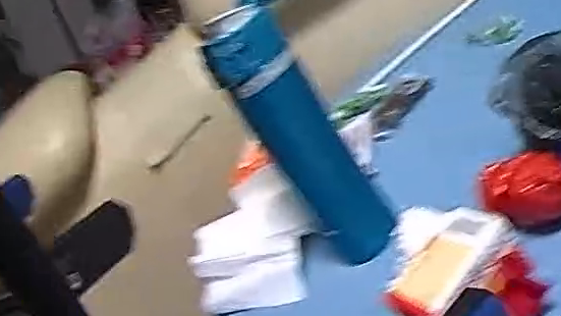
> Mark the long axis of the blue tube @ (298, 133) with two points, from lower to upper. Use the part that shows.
(380, 252) and (228, 7)
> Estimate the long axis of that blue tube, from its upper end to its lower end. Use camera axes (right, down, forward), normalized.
x=0.56, y=0.75, z=0.36
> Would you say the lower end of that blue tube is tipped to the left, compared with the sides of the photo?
No
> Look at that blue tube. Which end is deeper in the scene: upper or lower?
The lower end
